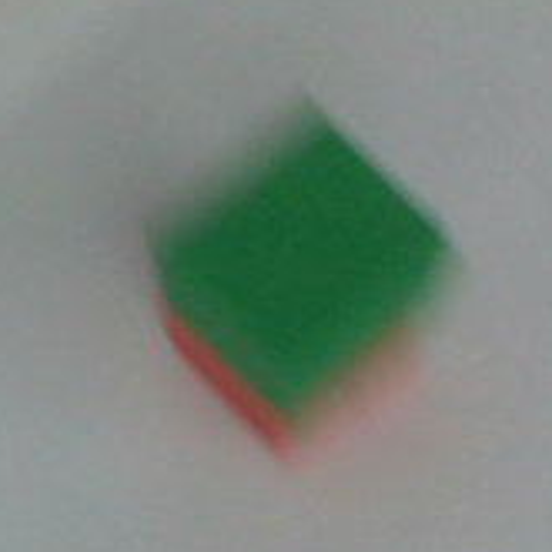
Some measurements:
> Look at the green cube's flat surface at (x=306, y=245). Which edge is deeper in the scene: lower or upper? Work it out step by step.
Normal (right, down, forward): [-0.01, -0.20, -0.98]
Result: the upper edge
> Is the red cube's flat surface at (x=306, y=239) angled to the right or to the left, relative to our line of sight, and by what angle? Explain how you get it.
Normal (right, down, forward): [-0.01, -0.20, -0.98]
Result: 0°
